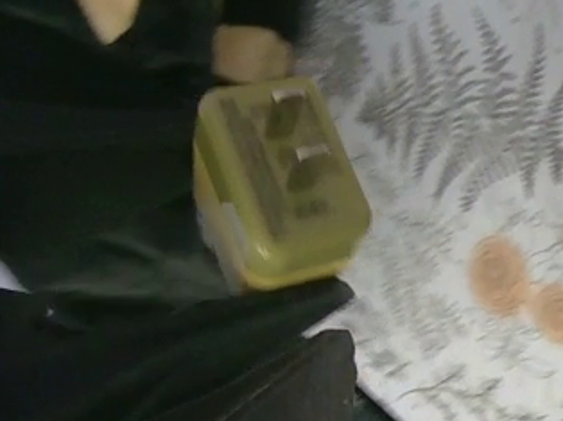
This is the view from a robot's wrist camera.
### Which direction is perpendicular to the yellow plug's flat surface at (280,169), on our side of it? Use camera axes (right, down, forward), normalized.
(0.14, -0.40, -0.90)

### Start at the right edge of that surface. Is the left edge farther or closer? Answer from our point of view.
closer

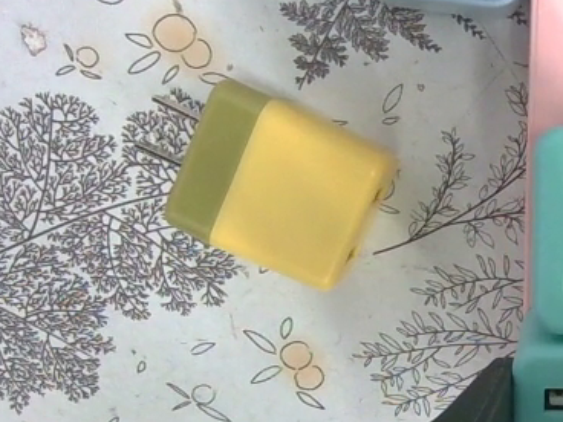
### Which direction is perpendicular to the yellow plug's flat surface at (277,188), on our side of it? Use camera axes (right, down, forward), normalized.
(-0.30, 0.13, -0.95)

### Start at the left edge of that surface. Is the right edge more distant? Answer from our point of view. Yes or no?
no

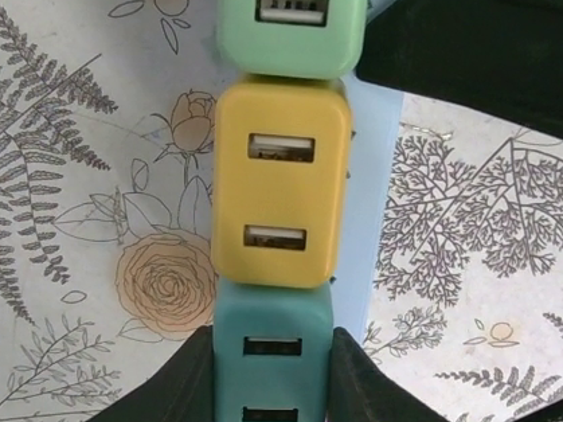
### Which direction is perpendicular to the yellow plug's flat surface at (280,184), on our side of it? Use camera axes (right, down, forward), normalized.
(-0.09, 0.32, -0.94)

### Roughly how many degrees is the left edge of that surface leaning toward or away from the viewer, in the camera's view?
away by 5°

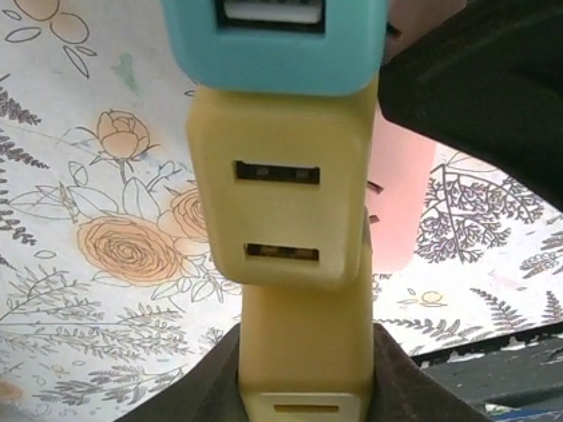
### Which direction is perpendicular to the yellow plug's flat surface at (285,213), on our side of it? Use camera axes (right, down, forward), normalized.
(-0.11, 0.73, -0.67)

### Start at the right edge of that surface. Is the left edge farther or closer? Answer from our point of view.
farther

